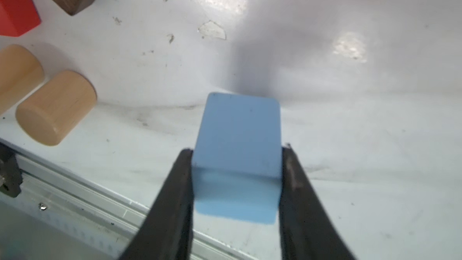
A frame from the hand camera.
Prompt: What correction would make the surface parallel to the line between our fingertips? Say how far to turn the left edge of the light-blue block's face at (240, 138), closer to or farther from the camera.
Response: turn it 2 degrees farther from the camera

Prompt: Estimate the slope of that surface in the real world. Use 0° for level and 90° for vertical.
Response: 88 degrees

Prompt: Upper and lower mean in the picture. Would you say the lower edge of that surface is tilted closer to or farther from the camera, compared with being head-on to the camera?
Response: closer

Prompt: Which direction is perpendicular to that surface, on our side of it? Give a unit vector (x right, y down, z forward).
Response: x=0.02, y=-0.61, z=-0.79

